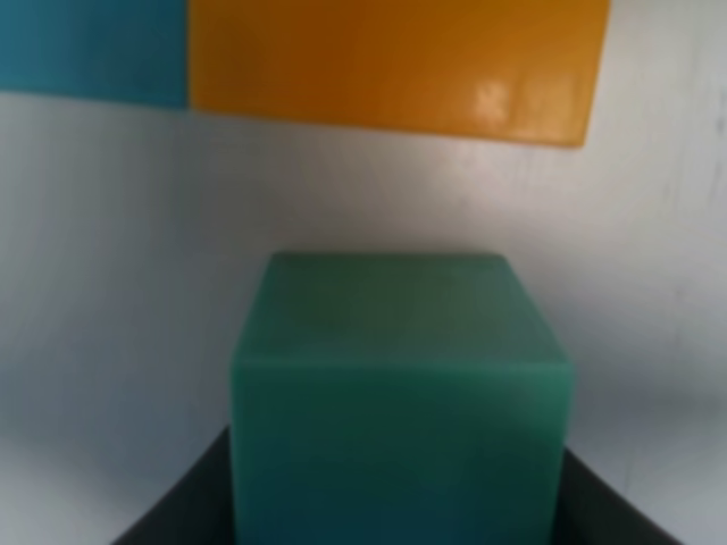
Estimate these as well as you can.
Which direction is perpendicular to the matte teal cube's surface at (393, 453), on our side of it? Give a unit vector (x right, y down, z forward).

[0.04, 0.32, -0.95]

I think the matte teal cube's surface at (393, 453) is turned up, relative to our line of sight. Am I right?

no

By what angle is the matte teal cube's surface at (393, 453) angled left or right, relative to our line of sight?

right by 5 degrees

